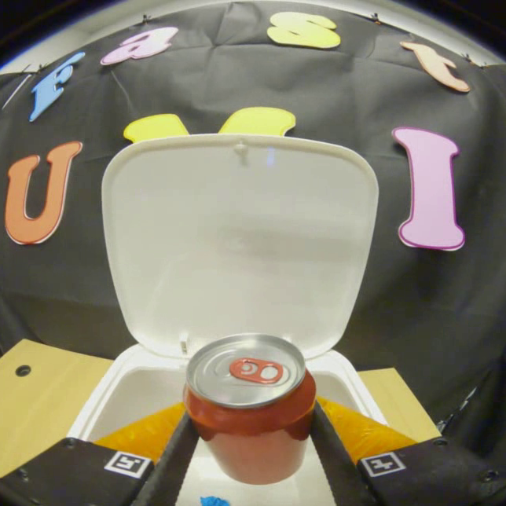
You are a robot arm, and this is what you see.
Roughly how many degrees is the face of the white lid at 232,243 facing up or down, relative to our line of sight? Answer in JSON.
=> {"direction": "down", "degrees": 12}
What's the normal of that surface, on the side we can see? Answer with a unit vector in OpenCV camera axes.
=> x=0.02, y=0.26, z=-0.97
